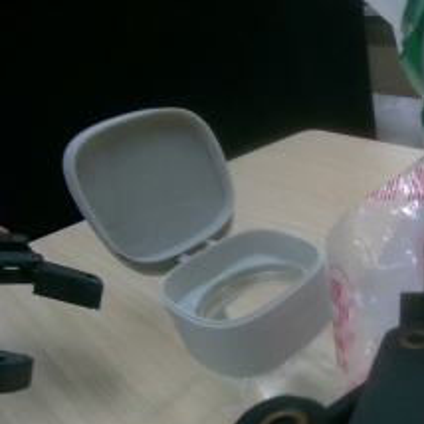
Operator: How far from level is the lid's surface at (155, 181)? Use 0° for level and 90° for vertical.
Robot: 89°
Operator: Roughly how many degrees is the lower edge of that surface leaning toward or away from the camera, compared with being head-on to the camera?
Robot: 11° away
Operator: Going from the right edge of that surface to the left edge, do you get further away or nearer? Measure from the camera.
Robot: nearer
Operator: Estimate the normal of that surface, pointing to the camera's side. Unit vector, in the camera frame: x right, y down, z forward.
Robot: [0.56, 0.21, -0.80]
